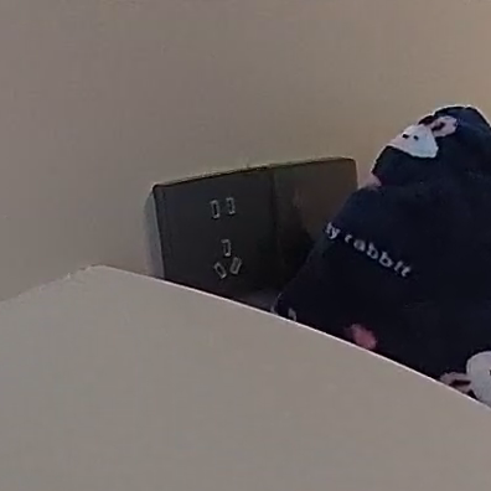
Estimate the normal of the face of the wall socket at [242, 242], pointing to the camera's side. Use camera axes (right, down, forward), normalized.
(0.70, 0.13, -0.70)

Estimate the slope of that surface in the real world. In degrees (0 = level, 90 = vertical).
86°.

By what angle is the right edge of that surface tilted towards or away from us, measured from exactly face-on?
45° away from us.

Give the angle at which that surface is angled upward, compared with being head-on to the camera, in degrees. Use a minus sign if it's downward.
-10

